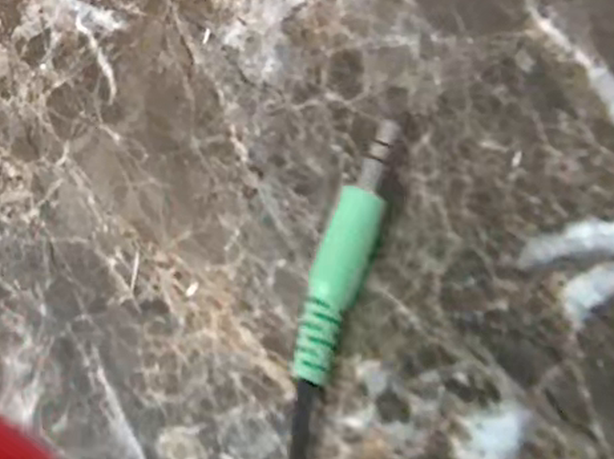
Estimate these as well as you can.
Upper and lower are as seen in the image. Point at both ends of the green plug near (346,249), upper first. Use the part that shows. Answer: (390,120) and (301,381)
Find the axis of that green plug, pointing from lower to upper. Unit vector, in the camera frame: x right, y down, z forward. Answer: [0.35, -0.89, 0.28]
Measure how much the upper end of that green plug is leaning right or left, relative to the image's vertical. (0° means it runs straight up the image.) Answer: right by 19°
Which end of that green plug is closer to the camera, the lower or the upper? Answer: lower
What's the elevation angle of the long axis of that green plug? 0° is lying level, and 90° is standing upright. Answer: 3°
